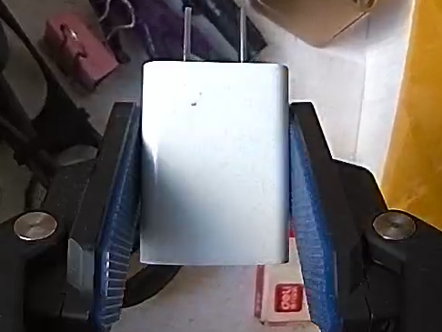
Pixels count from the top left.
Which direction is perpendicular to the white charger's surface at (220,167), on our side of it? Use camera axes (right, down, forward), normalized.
[0.02, -0.01, -1.00]
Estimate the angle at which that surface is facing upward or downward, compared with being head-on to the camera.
0 degrees
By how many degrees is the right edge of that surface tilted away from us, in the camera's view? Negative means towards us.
1
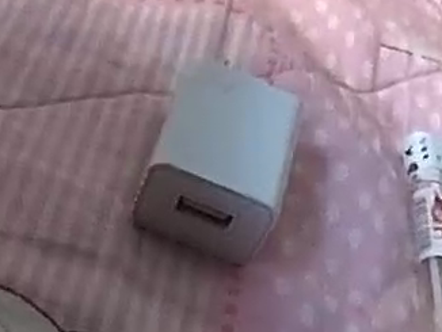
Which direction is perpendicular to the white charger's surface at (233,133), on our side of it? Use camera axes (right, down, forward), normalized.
[0.32, -0.68, -0.66]
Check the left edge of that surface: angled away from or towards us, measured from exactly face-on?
towards
